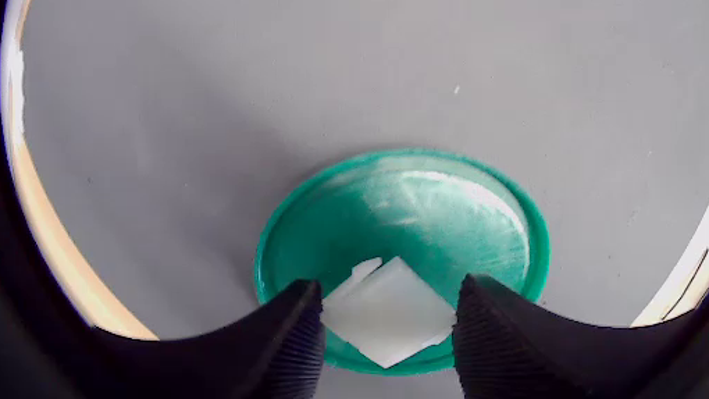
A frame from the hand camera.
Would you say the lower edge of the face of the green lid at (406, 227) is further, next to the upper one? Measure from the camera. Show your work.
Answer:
Normal (right, down, forward): [-0.05, 0.26, -0.97]
Result: Yep.
